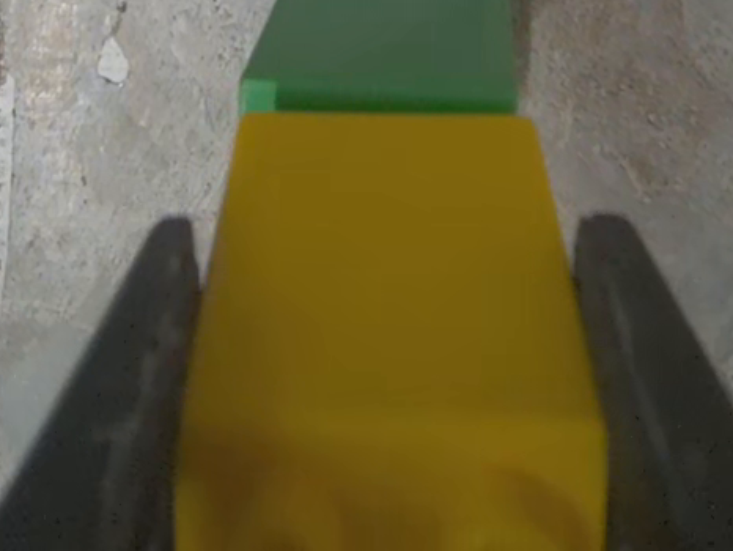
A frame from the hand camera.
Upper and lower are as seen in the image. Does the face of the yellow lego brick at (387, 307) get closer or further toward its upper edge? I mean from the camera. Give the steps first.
Normal (right, down, forward): x=-0.03, y=-0.79, z=-0.62
Result: further

